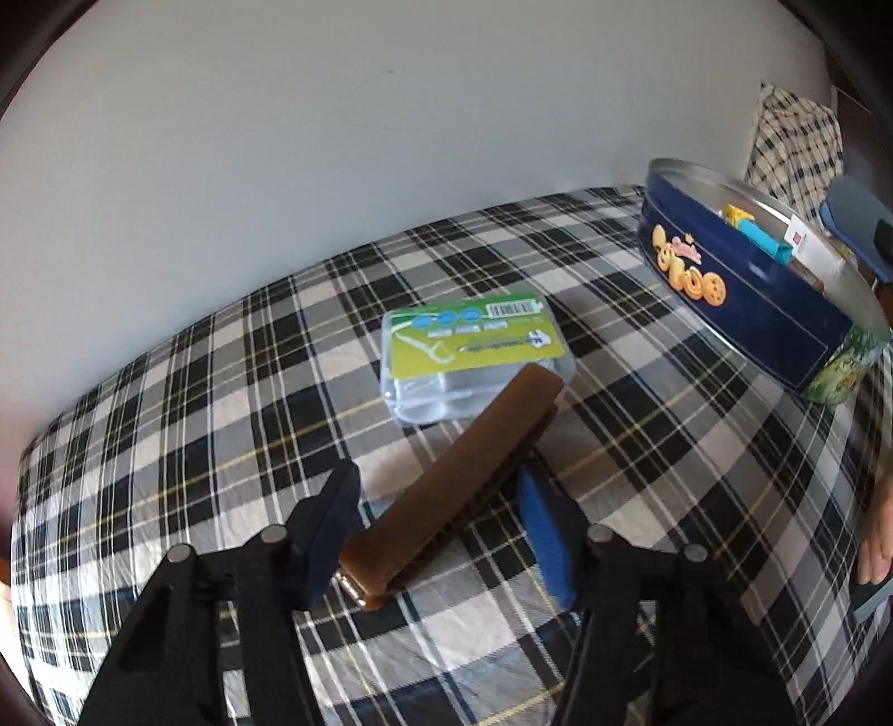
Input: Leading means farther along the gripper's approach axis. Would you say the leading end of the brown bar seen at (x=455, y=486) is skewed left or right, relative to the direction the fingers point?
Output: right
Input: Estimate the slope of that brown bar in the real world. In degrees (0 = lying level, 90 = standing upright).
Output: 3°
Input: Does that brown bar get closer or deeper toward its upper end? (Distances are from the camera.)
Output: deeper
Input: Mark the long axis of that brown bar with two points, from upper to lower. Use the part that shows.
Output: (x=554, y=372) and (x=348, y=592)
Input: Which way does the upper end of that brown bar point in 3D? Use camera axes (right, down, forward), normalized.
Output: [0.67, -0.62, 0.42]
